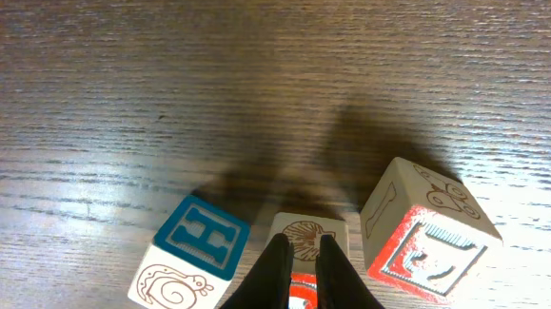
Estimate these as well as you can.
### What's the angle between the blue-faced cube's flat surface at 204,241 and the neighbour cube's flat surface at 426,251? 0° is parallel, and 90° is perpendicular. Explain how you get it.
Normal (right, down, forward): (0.46, -0.76, -0.46)
Other normal: (-0.18, 0.33, -0.92)
Result: 85°

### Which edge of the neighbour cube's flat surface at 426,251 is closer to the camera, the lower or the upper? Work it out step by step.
Normal (right, down, forward): (-0.18, 0.33, -0.92)
Result: upper

